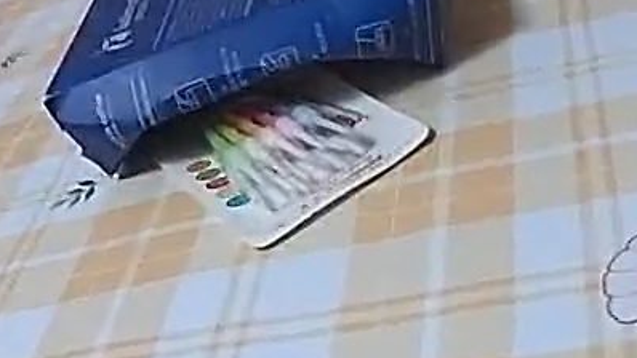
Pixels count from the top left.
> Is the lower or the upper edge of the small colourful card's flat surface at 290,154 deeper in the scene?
The upper edge
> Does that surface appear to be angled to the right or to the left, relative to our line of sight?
To the left
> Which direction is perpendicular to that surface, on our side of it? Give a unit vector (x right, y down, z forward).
x=-0.37, y=-0.75, z=-0.54
